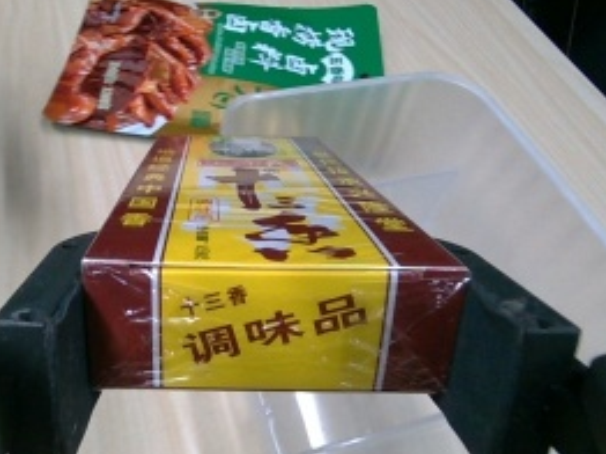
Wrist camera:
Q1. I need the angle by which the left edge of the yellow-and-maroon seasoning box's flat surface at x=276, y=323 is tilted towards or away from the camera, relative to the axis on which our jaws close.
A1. 0 deg

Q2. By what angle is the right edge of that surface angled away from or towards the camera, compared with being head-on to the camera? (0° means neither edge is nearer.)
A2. Away by 8 deg

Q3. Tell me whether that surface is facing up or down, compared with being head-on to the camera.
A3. Down

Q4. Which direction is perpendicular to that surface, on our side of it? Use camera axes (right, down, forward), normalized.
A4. x=0.18, y=0.28, z=-0.94

